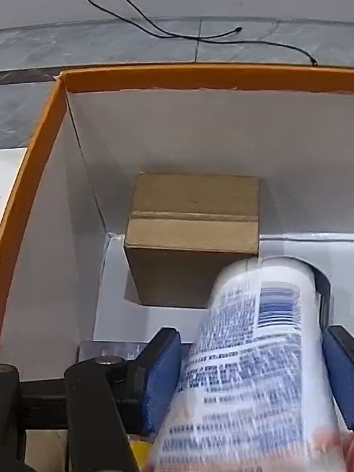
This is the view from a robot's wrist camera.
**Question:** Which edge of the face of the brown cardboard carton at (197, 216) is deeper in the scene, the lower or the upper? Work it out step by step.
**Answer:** Normal (right, down, forward): (-0.08, -0.52, -0.85)
Result: Upper

